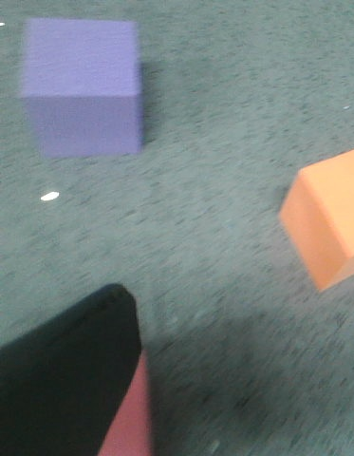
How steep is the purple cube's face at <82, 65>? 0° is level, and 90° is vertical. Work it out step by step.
Normal (right, down, forward): (0.01, -0.44, -0.90)
Up: (0.01, -0.43, -0.90)
Result: 0 degrees

